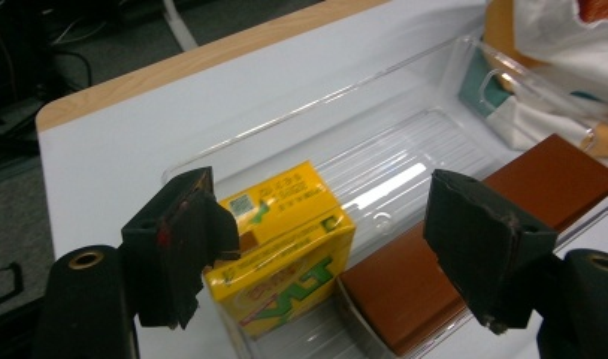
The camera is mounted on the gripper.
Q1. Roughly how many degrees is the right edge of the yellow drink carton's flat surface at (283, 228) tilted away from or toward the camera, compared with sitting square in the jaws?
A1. 2° toward.

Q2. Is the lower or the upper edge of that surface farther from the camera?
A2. Upper.

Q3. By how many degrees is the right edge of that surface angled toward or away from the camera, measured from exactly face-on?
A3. 3° toward.

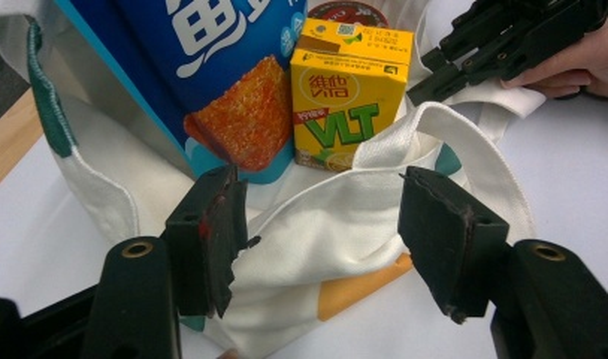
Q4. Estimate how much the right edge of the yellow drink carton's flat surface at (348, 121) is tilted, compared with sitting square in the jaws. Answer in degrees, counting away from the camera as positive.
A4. -14

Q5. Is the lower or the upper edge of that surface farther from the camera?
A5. Lower.

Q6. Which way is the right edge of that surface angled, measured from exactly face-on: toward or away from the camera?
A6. Toward.

